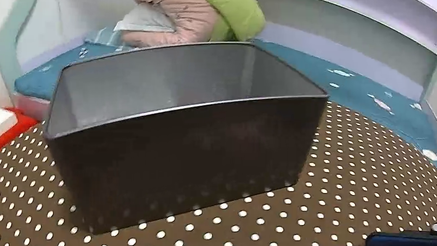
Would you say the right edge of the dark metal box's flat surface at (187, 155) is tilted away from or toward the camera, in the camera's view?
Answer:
Away
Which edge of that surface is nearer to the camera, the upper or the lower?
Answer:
Upper
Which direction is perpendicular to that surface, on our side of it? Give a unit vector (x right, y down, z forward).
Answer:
(0.39, 0.52, -0.76)
